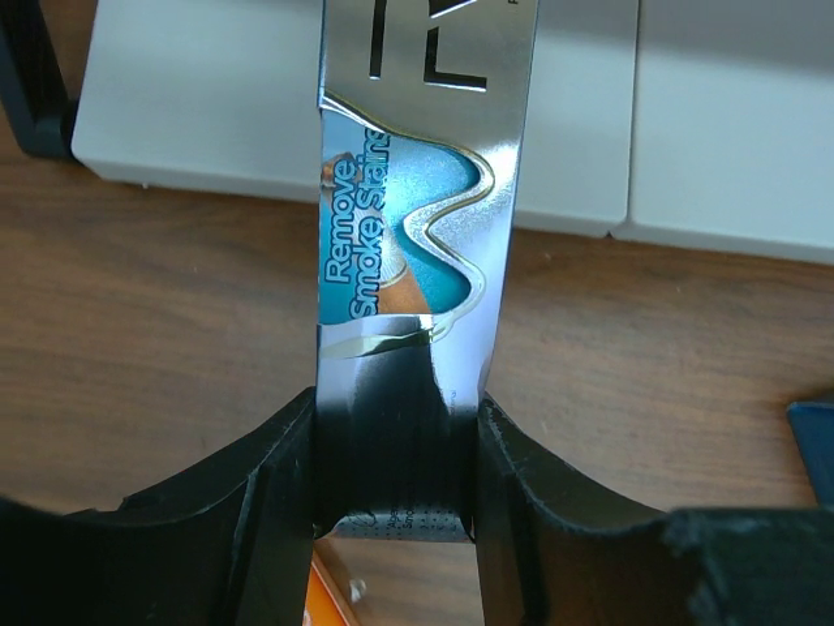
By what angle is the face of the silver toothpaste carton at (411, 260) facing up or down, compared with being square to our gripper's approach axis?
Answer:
Up by 39 deg
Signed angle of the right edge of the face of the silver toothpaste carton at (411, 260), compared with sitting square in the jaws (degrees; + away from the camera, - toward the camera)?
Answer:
3
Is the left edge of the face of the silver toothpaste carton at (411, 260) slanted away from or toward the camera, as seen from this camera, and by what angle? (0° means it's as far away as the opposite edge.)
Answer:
Toward by 2 deg
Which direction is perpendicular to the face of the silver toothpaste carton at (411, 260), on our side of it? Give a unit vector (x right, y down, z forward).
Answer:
[0.05, 0.15, -0.99]
